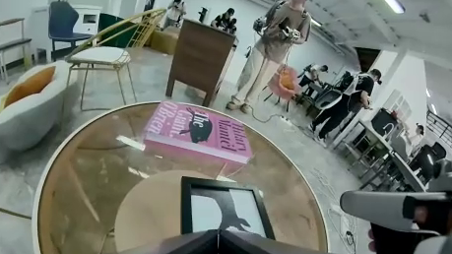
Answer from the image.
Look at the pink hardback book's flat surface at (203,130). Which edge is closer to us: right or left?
Left

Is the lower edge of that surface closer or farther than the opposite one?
Closer

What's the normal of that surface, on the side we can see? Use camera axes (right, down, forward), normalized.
[0.40, -0.79, -0.46]

